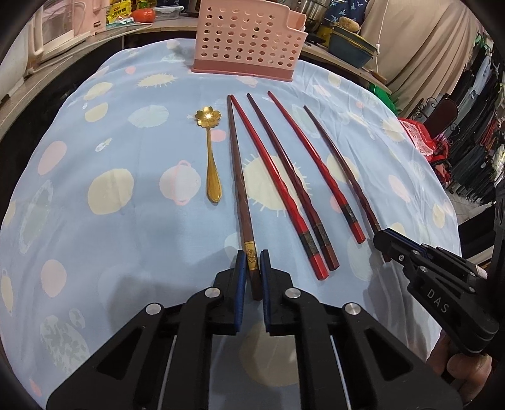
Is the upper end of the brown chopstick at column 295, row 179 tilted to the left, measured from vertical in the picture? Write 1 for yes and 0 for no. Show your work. Ends: upper column 247, row 93; lower column 335, row 269
Result: 1
